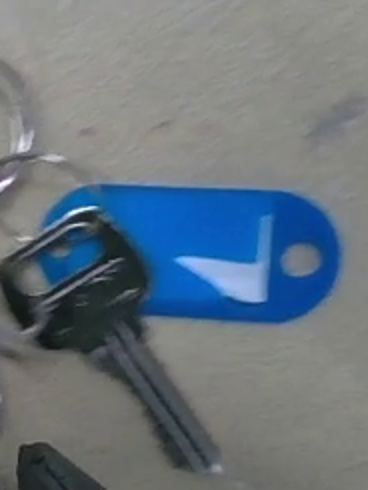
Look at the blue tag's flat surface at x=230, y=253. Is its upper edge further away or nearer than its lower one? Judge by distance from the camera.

Nearer

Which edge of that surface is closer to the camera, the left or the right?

Left

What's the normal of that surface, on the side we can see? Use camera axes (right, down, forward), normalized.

(0.12, 0.15, -0.98)

